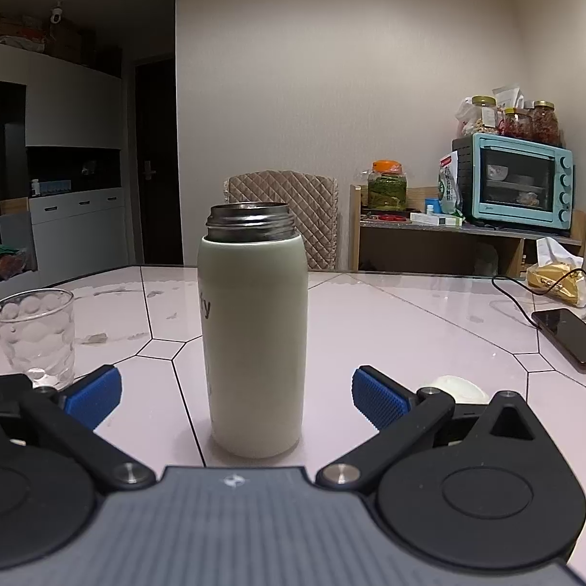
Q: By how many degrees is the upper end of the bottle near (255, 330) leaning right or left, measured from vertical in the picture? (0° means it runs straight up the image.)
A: 1 deg left
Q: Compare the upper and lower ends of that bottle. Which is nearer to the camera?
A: Upper
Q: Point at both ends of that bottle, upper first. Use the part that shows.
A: (252, 201) and (257, 459)
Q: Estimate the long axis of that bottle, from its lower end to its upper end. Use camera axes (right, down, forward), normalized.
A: [0.01, -0.96, -0.28]
